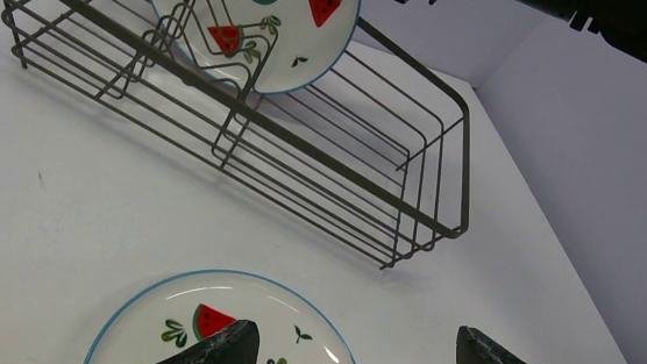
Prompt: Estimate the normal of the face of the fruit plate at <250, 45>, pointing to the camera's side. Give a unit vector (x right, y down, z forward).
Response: x=-0.10, y=0.38, z=-0.92

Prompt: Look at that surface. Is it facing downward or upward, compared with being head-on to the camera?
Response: downward

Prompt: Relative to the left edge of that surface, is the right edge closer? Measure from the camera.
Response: yes

